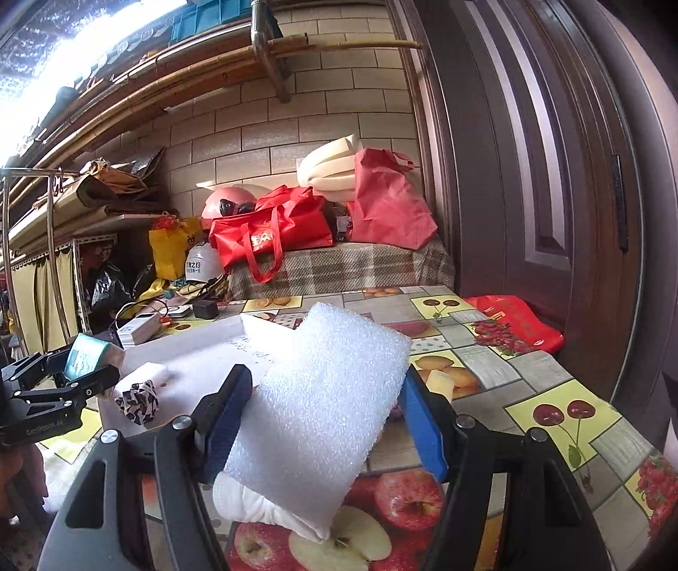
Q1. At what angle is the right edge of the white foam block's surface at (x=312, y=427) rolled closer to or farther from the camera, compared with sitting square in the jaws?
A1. 6° closer to the camera

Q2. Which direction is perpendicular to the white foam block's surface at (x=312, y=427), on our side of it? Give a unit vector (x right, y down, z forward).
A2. [-0.05, -0.46, -0.89]

